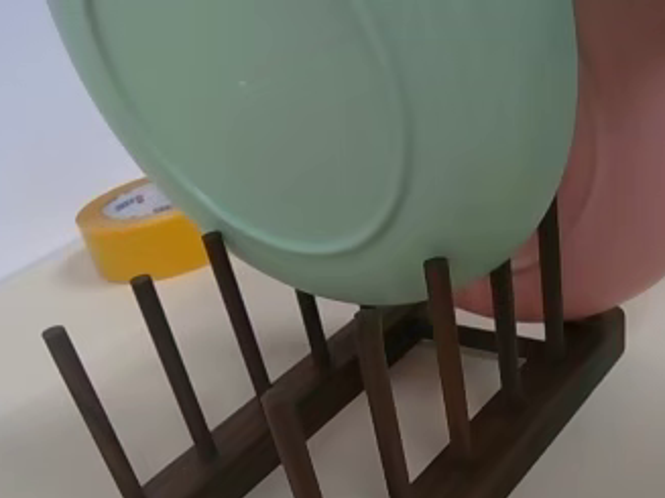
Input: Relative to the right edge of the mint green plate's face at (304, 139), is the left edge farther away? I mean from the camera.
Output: yes
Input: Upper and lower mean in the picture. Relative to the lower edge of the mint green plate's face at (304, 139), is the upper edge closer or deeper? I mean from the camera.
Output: closer
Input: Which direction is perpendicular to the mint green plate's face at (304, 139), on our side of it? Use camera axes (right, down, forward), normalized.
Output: x=-0.63, y=0.46, z=-0.63
